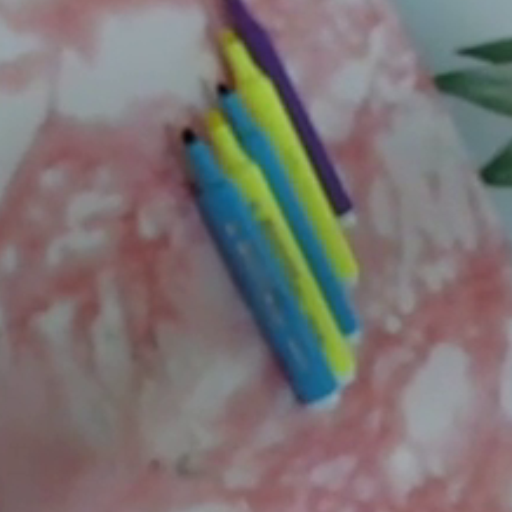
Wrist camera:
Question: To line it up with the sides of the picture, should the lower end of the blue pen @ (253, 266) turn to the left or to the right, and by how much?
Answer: Turn it 28 deg to the left.

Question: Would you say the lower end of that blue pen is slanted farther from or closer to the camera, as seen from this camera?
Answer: Farther from the camera.

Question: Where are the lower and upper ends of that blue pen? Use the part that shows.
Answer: (323, 400) and (182, 132)

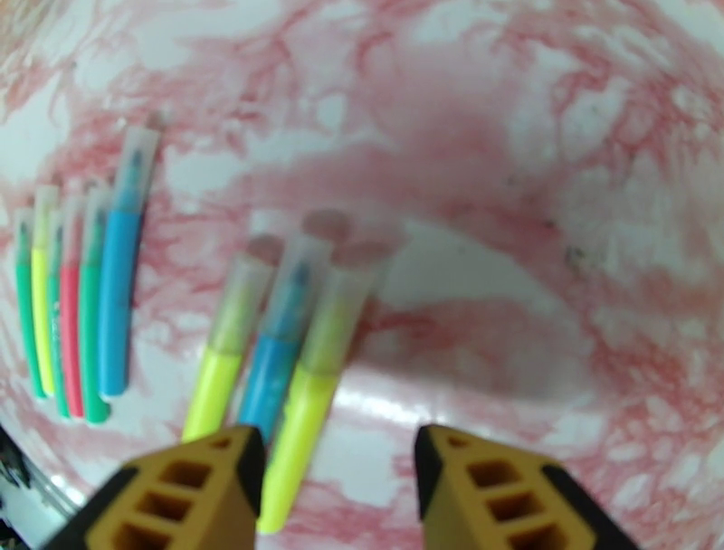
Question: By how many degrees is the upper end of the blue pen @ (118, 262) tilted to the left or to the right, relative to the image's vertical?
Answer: 7 deg to the right.

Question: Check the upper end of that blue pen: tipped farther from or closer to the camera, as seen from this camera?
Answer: Closer to the camera.

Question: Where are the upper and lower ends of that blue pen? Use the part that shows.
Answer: (144, 127) and (113, 398)

